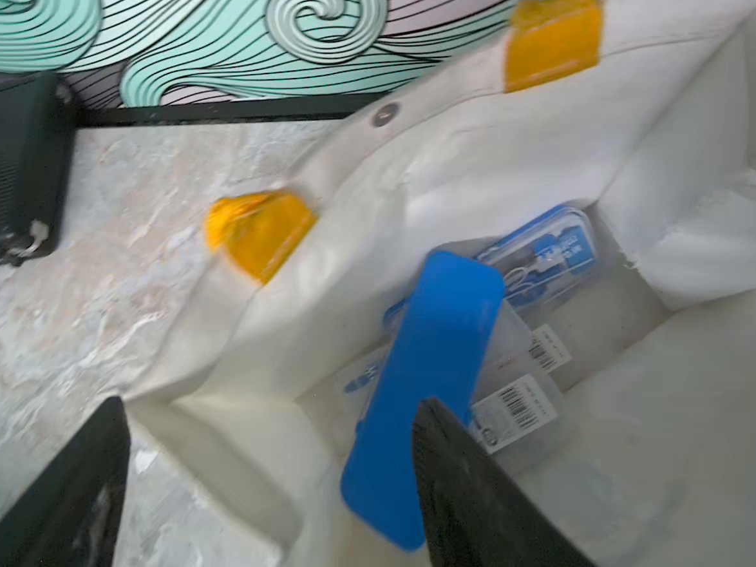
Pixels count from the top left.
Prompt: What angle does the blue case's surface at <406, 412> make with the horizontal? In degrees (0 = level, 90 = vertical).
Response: 3°

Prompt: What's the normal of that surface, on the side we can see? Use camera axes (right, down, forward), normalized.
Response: (-0.01, -0.30, -0.96)

